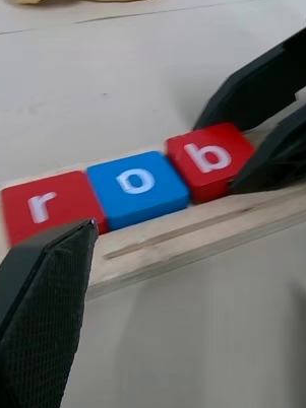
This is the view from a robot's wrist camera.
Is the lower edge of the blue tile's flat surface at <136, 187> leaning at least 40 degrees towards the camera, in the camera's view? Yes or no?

yes

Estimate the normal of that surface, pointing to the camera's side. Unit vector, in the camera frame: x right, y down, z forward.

[-0.03, -0.73, -0.68]

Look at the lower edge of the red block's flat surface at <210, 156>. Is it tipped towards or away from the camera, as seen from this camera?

towards

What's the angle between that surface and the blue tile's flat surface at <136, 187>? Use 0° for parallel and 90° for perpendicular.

4 degrees

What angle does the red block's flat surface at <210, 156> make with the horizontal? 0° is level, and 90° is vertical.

5 degrees

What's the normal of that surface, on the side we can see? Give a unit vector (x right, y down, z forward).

[-0.07, -0.68, -0.73]

